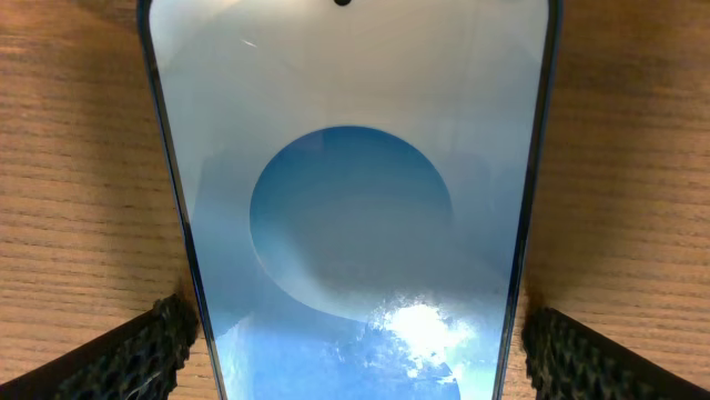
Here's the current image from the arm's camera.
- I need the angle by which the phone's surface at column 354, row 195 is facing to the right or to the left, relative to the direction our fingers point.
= 2° to the left.
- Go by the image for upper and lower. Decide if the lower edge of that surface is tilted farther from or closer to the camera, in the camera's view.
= Farther from the camera.
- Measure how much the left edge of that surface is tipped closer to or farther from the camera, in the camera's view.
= 2° farther from the camera.
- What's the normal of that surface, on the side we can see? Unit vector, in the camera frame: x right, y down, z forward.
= [-0.04, 0.36, -0.93]
